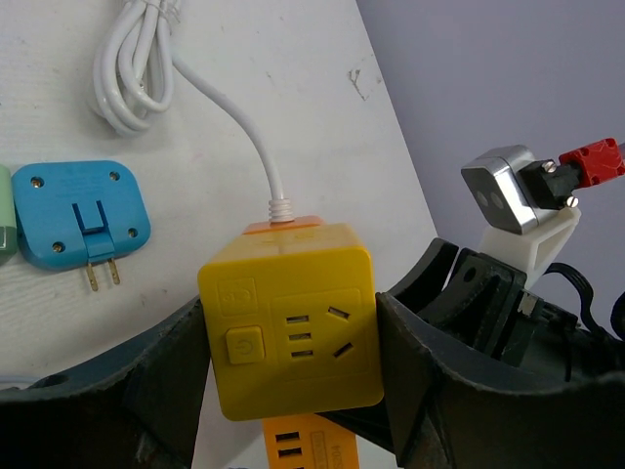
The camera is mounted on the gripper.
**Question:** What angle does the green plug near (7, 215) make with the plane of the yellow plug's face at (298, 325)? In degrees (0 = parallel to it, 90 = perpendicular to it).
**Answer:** 18 degrees

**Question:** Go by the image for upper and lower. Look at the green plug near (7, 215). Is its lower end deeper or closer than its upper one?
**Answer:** closer

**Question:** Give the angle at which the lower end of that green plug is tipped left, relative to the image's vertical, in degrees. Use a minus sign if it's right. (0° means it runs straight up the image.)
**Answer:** -3

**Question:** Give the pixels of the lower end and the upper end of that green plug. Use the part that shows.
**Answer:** (10, 263) and (4, 165)

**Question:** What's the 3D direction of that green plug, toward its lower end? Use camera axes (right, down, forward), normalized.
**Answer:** (0.20, 0.96, -0.20)

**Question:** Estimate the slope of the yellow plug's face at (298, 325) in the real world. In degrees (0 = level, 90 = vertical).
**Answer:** 52 degrees

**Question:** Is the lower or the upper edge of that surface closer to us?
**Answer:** the upper edge

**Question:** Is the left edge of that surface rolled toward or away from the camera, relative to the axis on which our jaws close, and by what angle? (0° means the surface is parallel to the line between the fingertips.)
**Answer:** toward the camera by 1 degree

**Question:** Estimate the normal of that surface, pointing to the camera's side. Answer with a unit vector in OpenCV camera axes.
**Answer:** (0.01, 0.12, -0.99)

